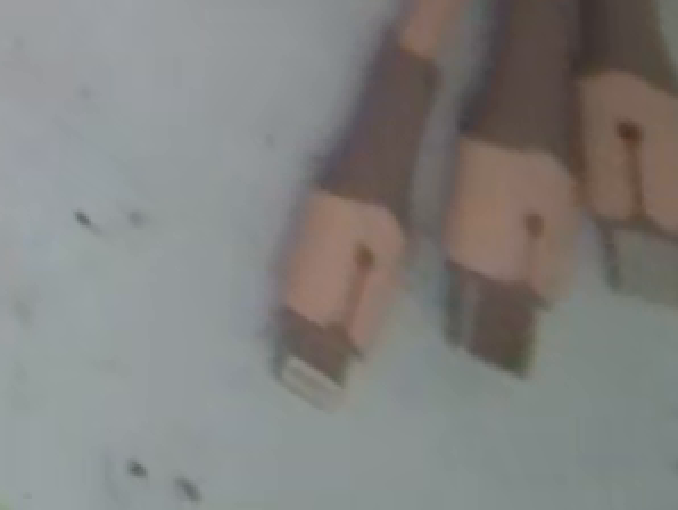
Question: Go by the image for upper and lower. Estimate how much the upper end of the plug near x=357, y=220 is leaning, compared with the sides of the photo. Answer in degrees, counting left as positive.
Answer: -18

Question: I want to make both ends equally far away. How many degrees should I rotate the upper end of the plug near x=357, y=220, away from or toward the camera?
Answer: turn it 2 degrees toward the camera

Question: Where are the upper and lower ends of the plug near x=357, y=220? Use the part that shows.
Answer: x=411, y=48 and x=301, y=396

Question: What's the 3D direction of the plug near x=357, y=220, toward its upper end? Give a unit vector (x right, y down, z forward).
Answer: x=0.40, y=-0.92, z=0.03

